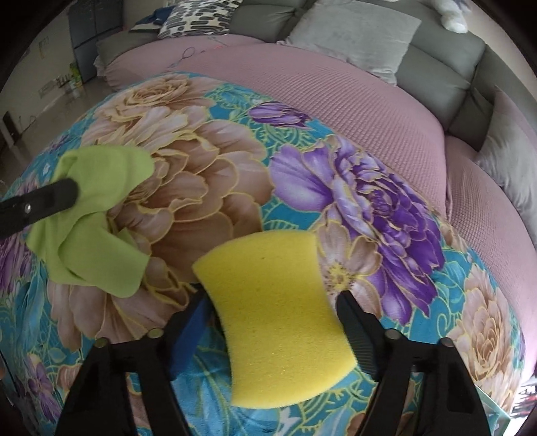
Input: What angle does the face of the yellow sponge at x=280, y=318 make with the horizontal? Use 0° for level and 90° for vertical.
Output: 7 degrees.
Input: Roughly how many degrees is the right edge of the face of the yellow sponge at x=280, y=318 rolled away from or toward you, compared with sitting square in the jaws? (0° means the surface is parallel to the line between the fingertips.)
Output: 1 degree toward.
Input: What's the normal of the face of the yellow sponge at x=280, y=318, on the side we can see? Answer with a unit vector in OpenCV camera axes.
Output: (-0.03, -0.47, -0.88)
